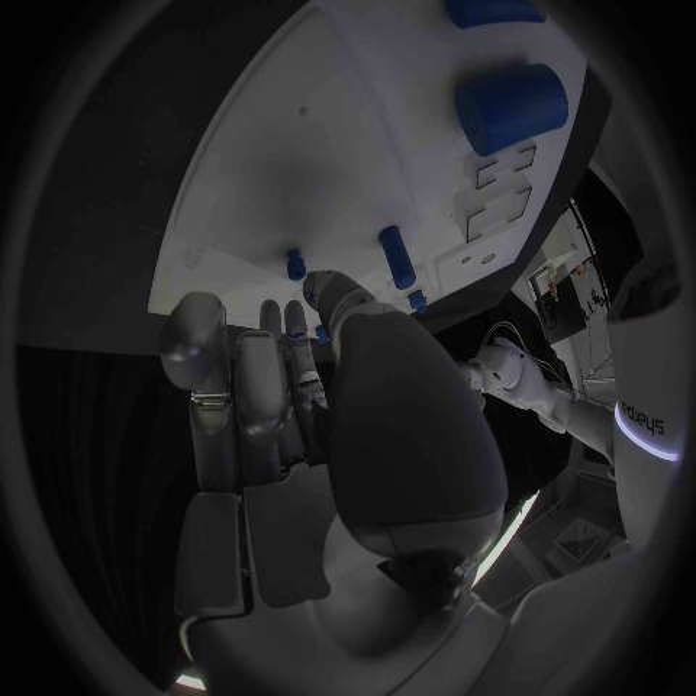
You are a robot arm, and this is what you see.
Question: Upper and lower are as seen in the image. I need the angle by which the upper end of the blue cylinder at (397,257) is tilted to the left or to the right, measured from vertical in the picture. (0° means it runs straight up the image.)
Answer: 19 degrees to the left

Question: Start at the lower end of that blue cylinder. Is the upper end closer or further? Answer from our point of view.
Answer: Further

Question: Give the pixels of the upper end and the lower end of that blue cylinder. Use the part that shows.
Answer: (387,228) and (407,287)

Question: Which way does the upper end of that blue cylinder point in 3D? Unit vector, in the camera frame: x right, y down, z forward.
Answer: (-0.29, -0.95, 0.15)

